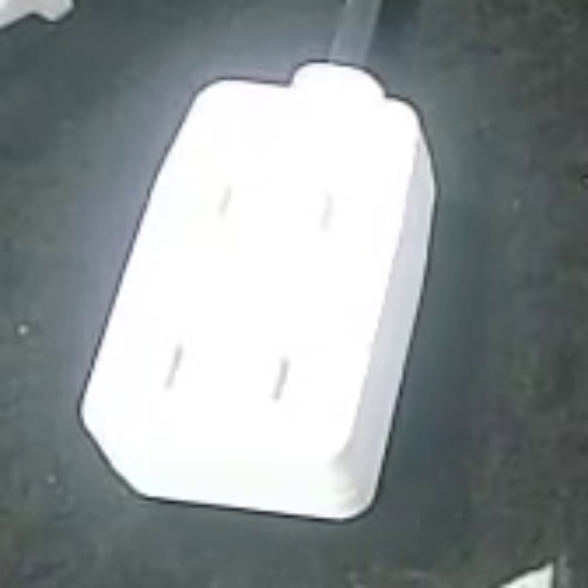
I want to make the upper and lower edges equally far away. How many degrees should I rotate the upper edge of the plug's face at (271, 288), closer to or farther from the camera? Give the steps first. Normal (right, down, forward): (-0.18, -0.47, -0.87)
Result: turn it 29 deg closer to the camera
